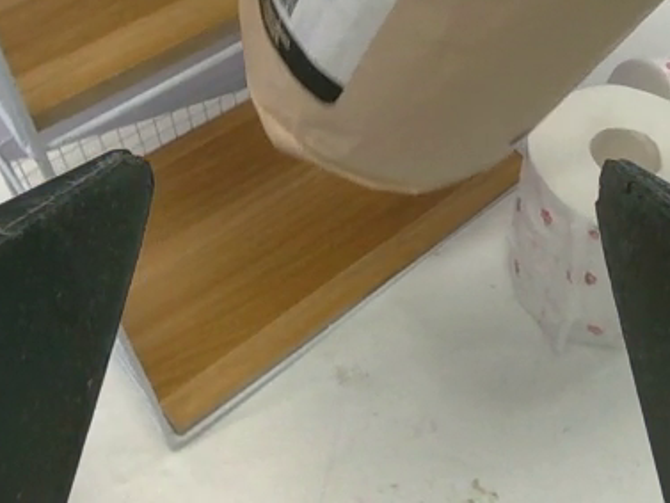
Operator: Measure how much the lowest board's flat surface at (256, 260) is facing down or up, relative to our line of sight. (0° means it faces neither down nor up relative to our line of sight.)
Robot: 34° up
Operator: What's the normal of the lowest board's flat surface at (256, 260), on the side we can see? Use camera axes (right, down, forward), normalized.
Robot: x=-0.05, y=-0.56, z=-0.83
